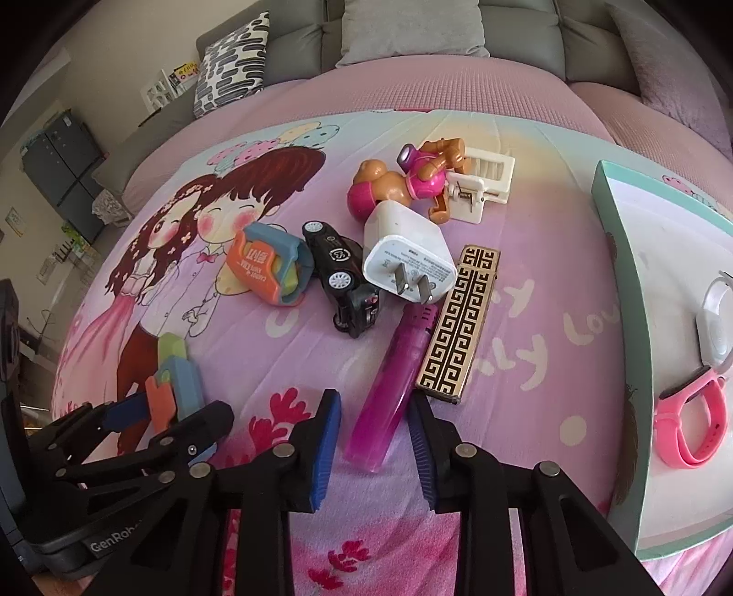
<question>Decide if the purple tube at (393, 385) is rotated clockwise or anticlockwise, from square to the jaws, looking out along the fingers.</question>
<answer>Clockwise</answer>
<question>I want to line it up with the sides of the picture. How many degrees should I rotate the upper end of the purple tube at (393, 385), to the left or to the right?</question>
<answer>Turn it left by 22°</answer>
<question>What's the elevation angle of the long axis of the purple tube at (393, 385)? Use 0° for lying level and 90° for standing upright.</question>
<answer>1°</answer>
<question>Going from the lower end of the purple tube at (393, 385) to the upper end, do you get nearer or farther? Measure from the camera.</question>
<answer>Farther</answer>
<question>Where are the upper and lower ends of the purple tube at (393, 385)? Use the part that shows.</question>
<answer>(425, 301) and (358, 467)</answer>
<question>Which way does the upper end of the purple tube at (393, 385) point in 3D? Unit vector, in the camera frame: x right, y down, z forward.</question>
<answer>[0.39, -0.83, 0.39]</answer>
